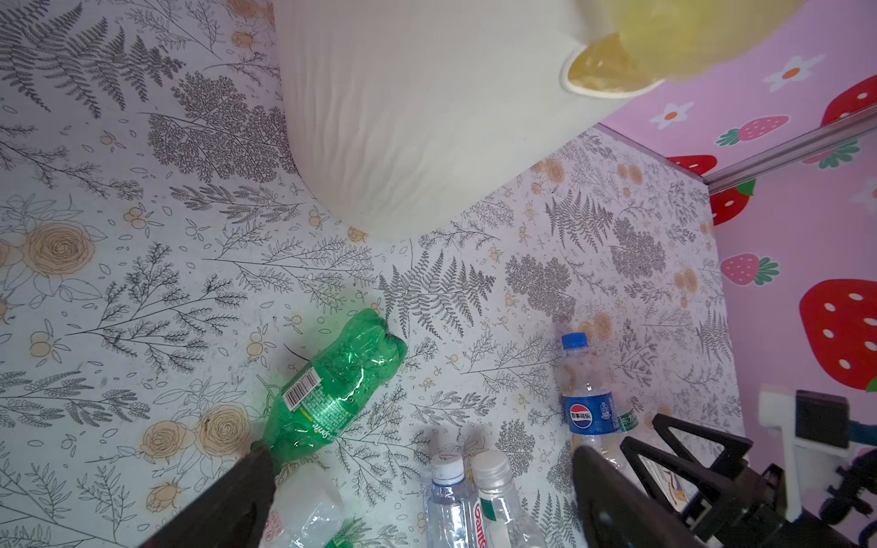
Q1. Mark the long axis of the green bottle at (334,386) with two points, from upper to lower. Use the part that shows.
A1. (389,325) and (266,461)

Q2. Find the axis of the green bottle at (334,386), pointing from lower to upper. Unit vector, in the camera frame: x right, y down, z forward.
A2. (0.66, -0.69, 0.28)

